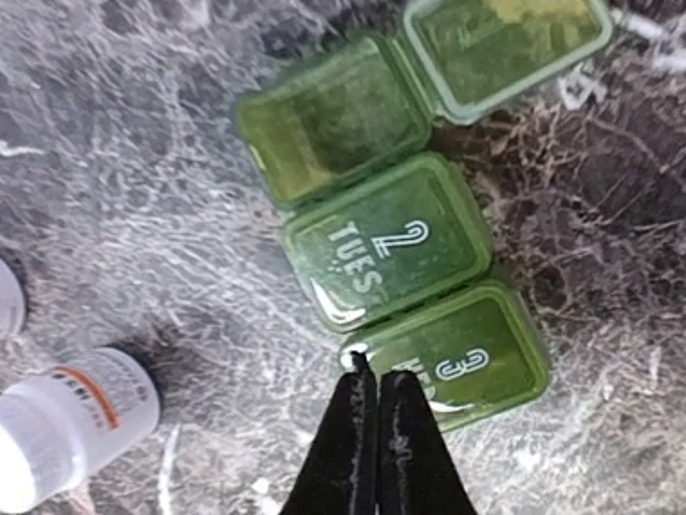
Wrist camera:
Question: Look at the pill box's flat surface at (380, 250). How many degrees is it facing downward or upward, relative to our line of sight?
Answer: 14° downward

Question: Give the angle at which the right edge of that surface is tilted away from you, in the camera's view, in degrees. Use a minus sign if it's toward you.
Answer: -14

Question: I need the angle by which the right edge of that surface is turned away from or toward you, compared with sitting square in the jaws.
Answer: 14° toward me

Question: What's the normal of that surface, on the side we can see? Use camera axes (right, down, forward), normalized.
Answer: x=-0.29, y=0.24, z=-0.93

